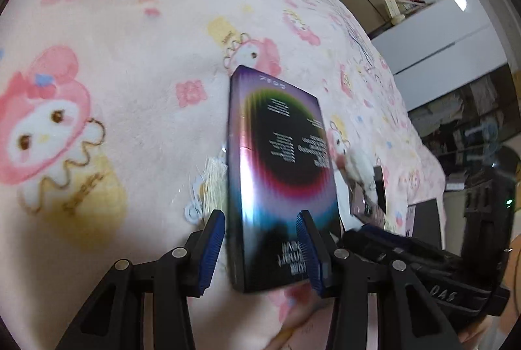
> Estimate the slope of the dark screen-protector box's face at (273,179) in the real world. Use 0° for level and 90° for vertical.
9 deg
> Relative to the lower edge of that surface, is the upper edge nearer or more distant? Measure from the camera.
more distant
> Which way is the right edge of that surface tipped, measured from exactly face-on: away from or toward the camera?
away
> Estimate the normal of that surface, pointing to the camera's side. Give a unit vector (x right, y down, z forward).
(0.52, -0.25, -0.81)
